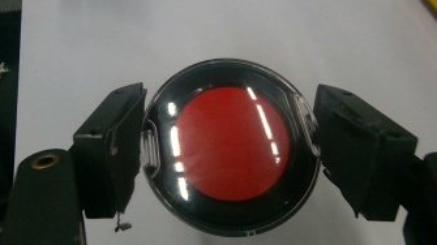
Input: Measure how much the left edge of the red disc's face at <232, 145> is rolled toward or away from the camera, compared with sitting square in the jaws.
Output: away by 2°
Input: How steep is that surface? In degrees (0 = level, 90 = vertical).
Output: 5°
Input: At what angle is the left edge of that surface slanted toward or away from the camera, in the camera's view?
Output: toward by 4°
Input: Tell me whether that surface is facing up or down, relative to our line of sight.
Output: up
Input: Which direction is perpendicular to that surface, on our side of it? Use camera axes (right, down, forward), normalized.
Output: [0.02, -0.37, -0.93]
